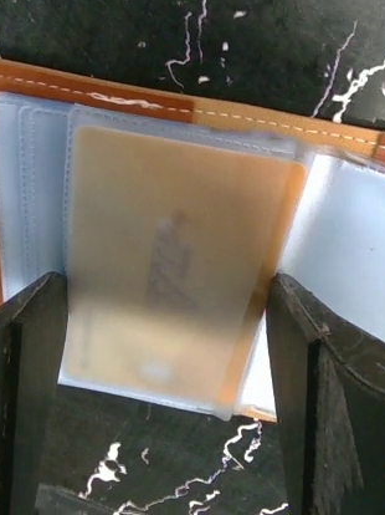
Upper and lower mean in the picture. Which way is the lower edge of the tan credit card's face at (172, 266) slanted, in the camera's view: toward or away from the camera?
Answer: away
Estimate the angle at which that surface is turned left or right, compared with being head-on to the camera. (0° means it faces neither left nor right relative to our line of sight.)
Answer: 9° left
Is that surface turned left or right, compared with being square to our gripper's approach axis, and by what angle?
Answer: 6° left
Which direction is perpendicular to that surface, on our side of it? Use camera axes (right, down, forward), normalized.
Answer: x=-0.09, y=0.59, z=-0.80
